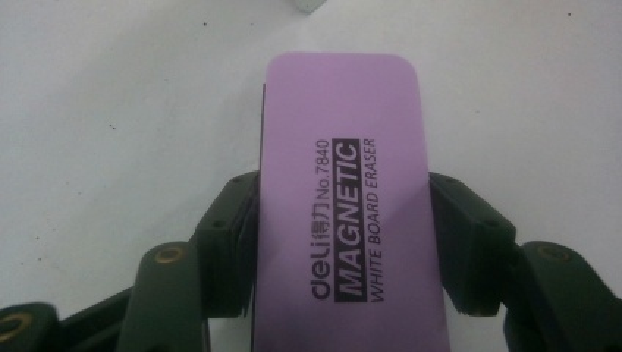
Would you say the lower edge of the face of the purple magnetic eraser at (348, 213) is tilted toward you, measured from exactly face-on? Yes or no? yes
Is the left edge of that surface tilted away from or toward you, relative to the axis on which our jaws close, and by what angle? toward by 3°
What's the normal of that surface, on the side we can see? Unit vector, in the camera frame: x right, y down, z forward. (0.06, -0.26, -0.96)
